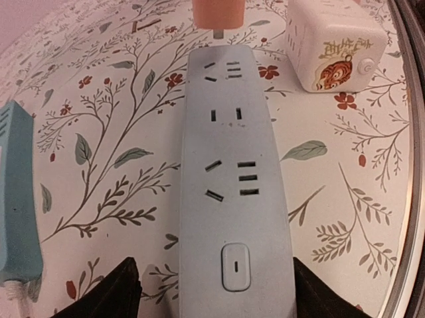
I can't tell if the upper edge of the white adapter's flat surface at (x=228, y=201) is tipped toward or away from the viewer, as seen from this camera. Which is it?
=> Away
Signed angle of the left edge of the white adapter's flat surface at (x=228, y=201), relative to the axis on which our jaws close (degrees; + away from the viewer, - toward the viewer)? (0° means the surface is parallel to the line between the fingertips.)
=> 5
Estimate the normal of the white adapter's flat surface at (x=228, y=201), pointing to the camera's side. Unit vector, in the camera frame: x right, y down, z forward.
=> [-0.08, -0.49, -0.87]
